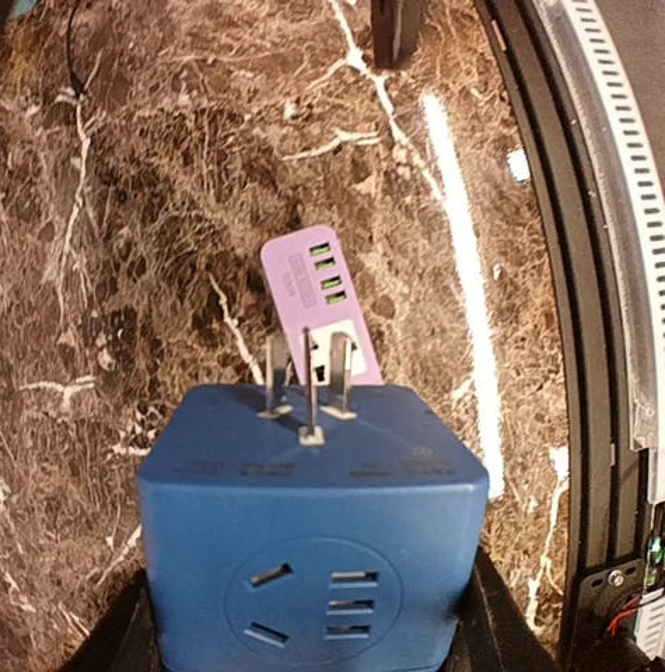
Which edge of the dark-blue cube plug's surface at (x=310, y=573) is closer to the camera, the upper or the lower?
Upper.
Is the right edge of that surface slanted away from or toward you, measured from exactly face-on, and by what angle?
Away by 3 deg.
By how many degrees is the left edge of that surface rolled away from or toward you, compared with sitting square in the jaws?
Away by 2 deg.
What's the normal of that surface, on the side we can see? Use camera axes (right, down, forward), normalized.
x=0.10, y=0.14, z=-0.98
